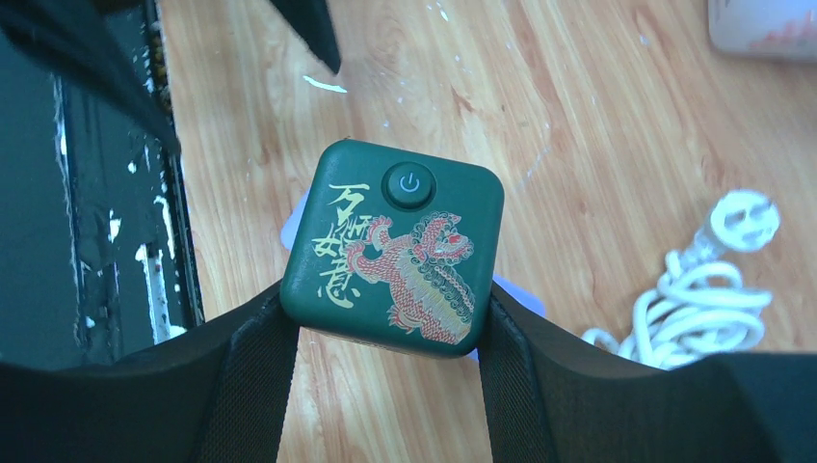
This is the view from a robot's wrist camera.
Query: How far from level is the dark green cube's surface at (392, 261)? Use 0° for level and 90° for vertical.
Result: 5 degrees.
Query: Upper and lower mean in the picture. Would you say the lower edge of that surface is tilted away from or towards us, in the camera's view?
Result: Towards.
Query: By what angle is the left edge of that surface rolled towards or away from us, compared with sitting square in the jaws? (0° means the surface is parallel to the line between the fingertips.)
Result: 1 degree towards.
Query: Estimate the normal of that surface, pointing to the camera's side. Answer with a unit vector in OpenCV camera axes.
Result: x=0.03, y=-0.30, z=-0.95
